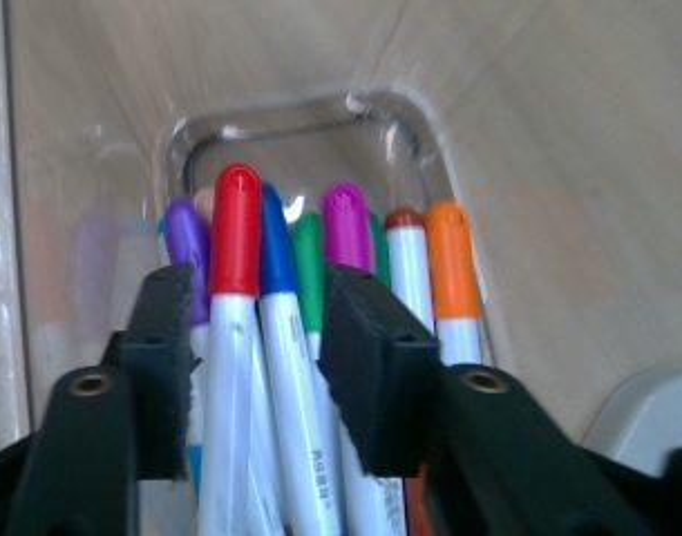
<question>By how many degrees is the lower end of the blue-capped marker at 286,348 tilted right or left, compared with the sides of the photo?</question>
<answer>Right by 8°</answer>
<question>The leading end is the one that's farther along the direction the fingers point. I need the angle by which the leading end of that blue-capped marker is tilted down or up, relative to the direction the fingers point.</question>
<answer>Up by 57°</answer>
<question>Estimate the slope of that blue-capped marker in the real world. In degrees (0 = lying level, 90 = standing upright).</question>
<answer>4°</answer>
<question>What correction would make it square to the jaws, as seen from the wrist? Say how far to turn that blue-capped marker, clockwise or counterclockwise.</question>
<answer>Turn it clockwise by 7°</answer>
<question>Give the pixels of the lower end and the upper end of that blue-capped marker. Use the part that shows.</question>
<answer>312,534 and 263,182</answer>
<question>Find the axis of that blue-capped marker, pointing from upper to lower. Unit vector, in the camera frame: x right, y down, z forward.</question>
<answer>x=0.16, y=0.96, z=-0.23</answer>
